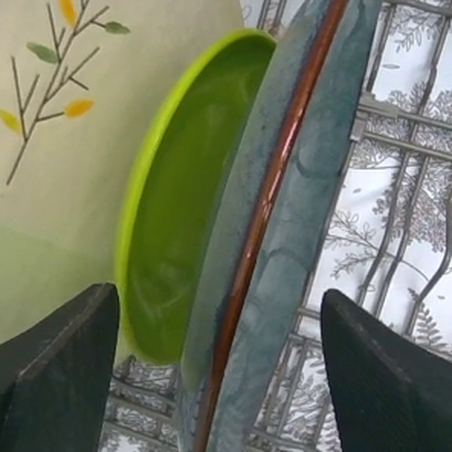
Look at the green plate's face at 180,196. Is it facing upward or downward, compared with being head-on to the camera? downward
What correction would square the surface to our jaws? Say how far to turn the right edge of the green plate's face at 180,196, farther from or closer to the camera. turn it 60 degrees closer to the camera
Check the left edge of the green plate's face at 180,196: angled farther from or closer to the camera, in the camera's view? closer to the camera
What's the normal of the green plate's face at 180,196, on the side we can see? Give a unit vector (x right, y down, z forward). [0.87, 0.28, -0.41]
